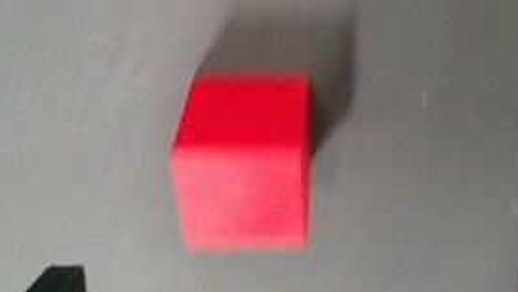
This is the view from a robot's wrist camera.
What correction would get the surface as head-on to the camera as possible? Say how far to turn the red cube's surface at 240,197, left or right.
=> Turn it right by 9 degrees.
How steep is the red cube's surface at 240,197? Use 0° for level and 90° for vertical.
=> 2 degrees.
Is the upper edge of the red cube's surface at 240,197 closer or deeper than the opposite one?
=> Closer.
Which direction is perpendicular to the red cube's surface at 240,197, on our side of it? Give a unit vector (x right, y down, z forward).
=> [-0.10, 0.60, -0.79]
